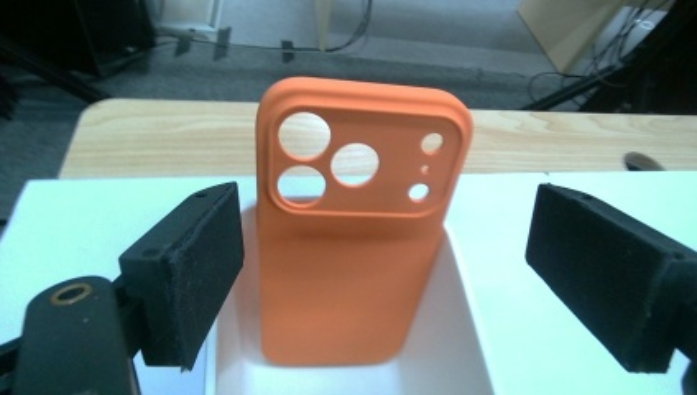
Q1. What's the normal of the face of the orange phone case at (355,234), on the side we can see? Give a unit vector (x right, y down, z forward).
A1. x=0.07, y=0.57, z=-0.82

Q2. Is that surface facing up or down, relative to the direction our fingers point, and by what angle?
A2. down by 17 degrees

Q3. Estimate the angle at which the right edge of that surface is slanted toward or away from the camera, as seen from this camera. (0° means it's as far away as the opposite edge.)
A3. away by 7 degrees

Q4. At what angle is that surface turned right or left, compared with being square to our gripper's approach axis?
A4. right by 4 degrees

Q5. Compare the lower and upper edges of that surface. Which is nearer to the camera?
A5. upper

